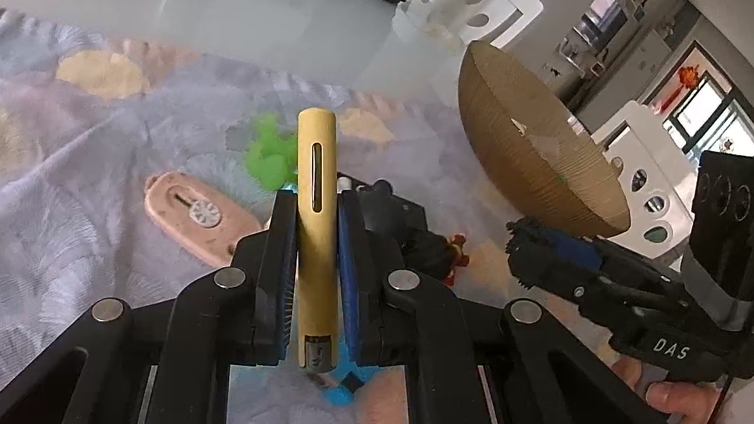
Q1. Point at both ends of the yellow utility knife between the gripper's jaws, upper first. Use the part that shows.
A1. (317, 108) and (317, 372)

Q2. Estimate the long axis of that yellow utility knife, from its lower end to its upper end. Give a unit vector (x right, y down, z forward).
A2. (-0.02, -1.00, -0.01)

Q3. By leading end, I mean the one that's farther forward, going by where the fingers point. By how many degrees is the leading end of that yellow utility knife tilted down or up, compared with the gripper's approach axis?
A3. up by 59 deg

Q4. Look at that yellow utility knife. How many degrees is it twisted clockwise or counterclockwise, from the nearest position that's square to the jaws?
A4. 0 deg

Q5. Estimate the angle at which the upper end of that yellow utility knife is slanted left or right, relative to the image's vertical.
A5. 0 deg

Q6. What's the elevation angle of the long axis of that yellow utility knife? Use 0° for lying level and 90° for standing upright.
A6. 31 deg

